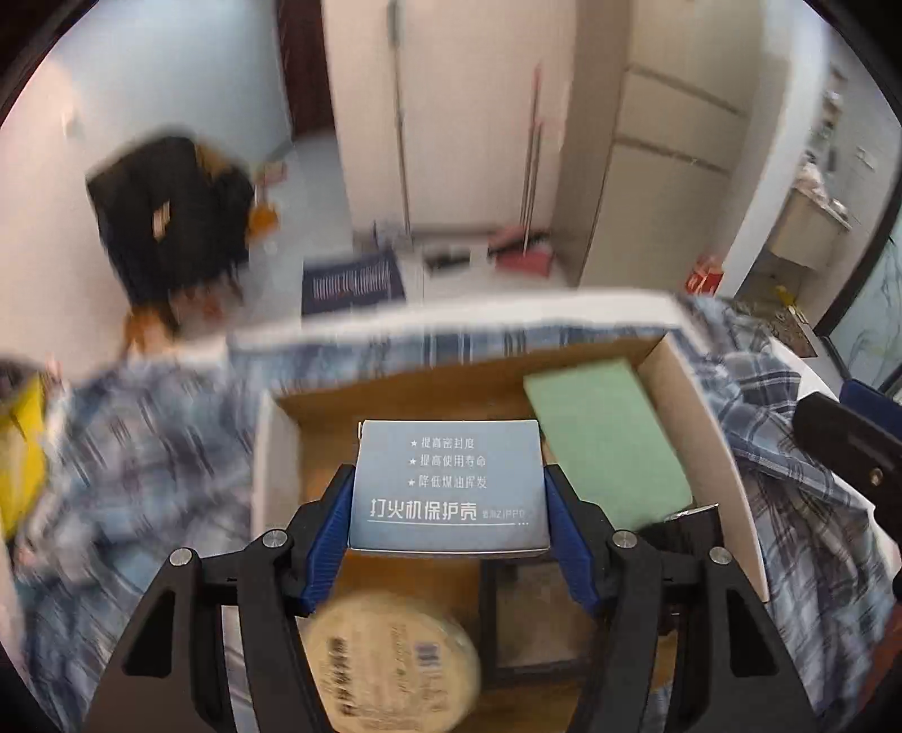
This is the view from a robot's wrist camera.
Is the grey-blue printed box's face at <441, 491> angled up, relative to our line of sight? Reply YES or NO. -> YES
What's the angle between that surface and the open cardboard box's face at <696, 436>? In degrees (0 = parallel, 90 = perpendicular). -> 87 degrees.
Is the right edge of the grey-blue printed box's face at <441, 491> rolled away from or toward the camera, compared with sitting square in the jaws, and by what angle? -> 0 degrees.
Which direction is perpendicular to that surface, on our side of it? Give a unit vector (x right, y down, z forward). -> (0.02, -0.58, -0.81)
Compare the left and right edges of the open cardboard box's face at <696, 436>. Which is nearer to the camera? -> Right.
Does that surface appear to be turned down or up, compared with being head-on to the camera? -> Down.
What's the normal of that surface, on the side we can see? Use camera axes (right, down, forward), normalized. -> (-0.98, 0.14, -0.17)
